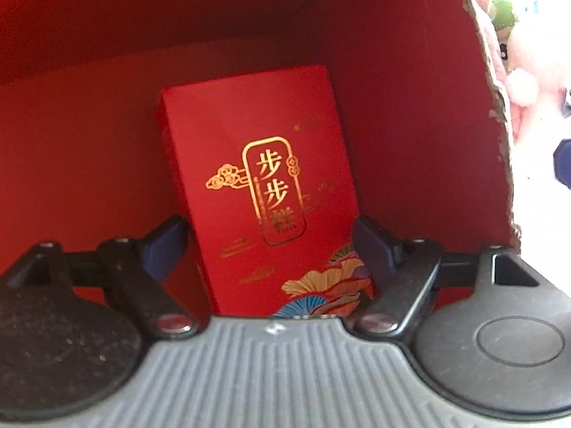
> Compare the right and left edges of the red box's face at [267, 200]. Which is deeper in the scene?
the right edge
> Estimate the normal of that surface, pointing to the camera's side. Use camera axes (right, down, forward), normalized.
x=0.42, y=0.12, z=-0.90
